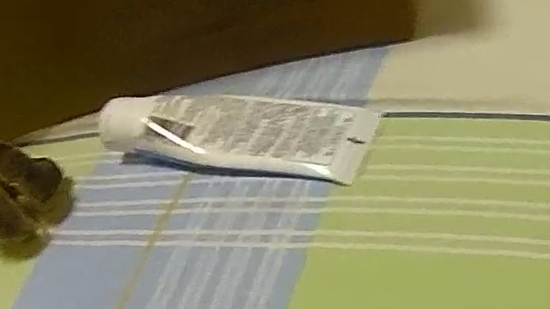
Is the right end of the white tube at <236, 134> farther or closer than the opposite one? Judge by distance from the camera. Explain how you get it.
Ends: right <374, 149>; left <98, 126>
Axis, left to right (right, down, forward): (0.93, 0.12, -0.35)
Result: Closer.
